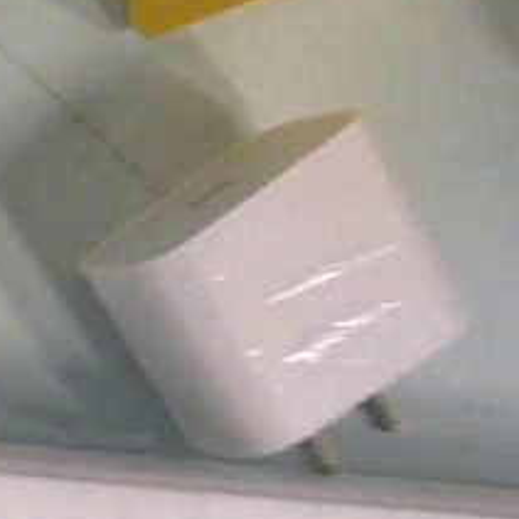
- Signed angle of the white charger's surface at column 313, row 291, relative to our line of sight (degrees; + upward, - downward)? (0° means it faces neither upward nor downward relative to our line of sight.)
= -4
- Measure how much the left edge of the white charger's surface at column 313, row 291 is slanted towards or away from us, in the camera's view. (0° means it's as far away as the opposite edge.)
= 37 degrees towards.
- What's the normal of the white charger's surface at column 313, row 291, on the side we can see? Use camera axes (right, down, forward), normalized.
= x=0.57, y=0.02, z=-0.82
